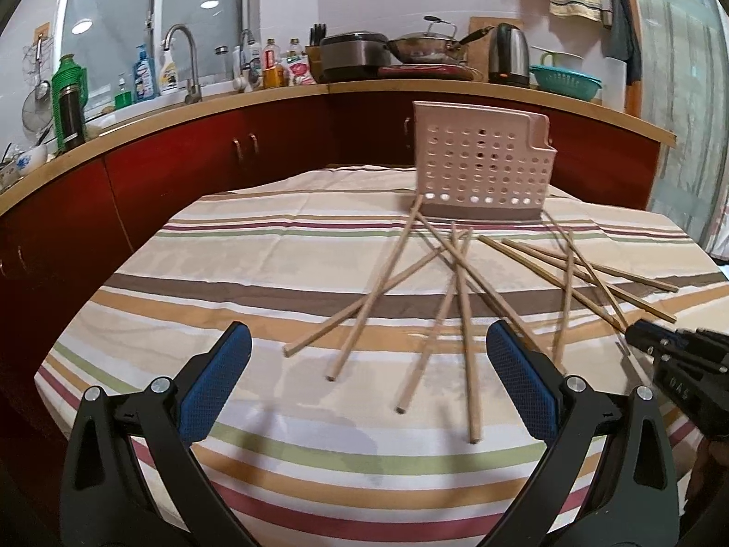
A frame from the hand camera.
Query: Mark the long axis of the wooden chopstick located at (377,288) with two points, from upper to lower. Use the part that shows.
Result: (423,195) and (329,380)
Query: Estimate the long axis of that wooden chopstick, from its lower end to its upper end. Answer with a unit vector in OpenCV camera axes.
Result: (0.36, -0.61, 0.71)
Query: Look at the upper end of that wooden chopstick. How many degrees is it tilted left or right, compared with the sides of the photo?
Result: right by 27 deg
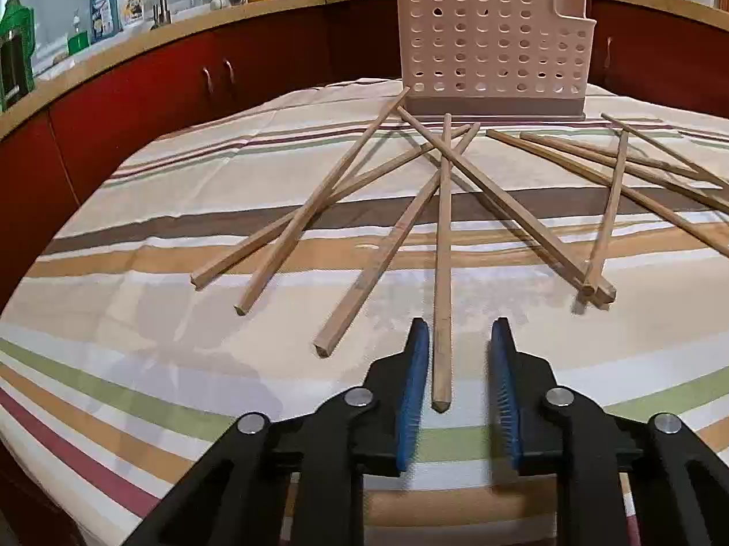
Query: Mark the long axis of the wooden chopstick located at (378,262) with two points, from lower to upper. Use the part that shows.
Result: (319,355) and (441,172)
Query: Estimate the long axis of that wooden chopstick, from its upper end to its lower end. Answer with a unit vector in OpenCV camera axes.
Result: (-0.46, 0.67, -0.58)
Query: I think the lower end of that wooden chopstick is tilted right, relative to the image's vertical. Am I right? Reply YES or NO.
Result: NO
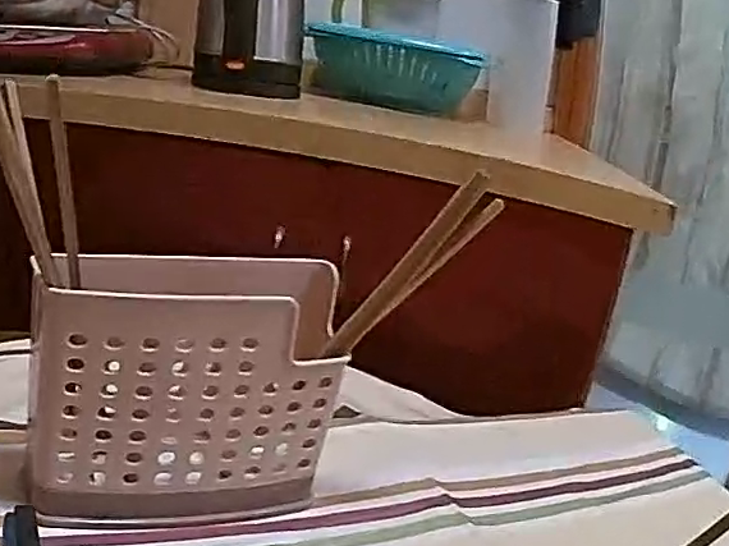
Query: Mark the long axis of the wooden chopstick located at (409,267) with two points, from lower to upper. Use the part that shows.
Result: (328,358) and (486,173)
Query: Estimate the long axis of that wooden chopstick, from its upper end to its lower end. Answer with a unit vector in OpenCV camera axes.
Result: (-0.65, 0.72, 0.25)
